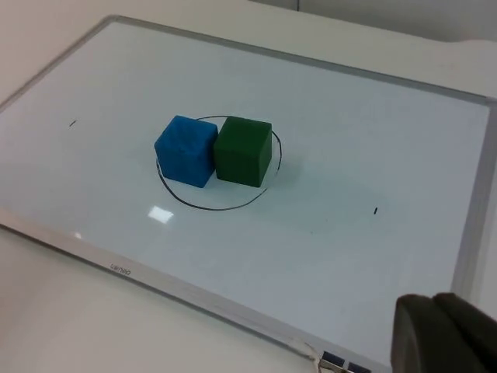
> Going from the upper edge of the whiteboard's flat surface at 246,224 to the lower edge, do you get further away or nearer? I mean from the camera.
Nearer
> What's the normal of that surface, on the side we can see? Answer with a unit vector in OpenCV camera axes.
x=-0.05, y=-0.67, z=-0.74
